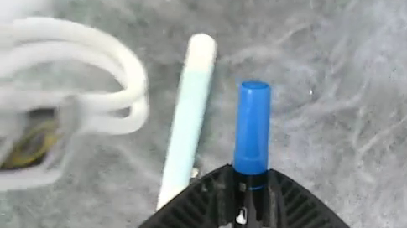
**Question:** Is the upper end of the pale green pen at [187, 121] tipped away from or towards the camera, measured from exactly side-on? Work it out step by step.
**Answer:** Ends: upper [204, 33]; lower [170, 210]
Axis, lower to upper (right, down, forward): [0.19, -0.94, -0.28]
Result: towards

